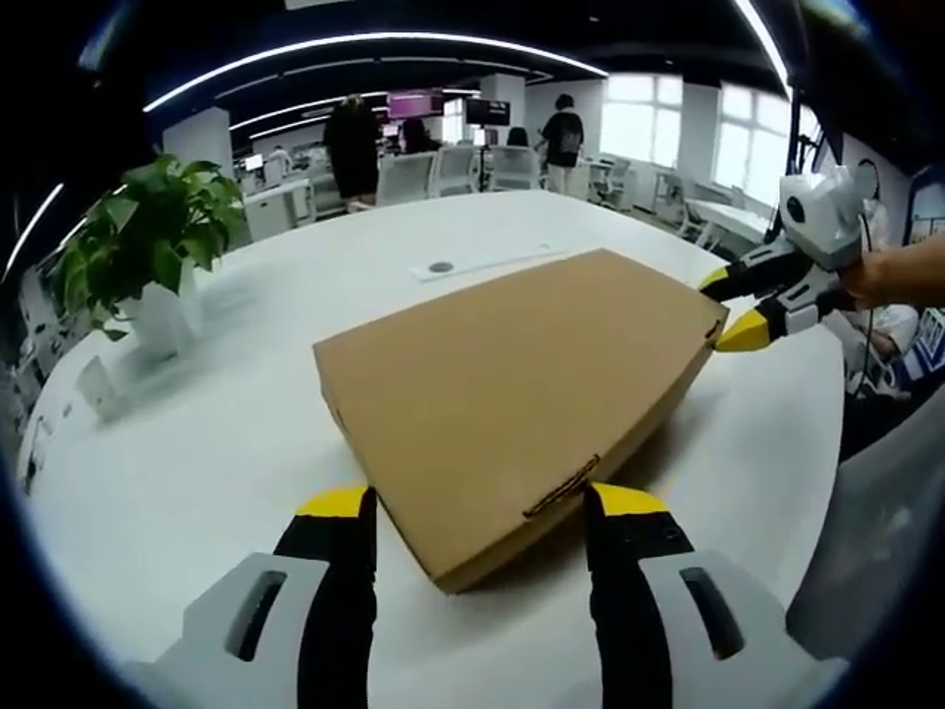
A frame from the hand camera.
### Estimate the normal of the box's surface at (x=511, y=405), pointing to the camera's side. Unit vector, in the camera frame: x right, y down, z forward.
x=-0.02, y=-0.75, z=-0.66

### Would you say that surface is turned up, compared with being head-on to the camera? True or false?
True.

